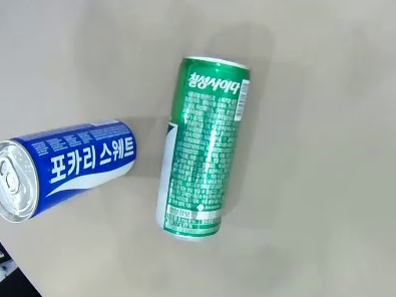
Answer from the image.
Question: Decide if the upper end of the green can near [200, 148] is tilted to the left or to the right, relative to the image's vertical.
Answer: right

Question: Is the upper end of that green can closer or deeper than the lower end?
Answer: closer

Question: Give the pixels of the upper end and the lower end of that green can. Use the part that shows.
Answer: [217, 58] and [186, 237]

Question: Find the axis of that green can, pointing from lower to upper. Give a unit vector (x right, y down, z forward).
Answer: x=0.16, y=-0.97, z=-0.17

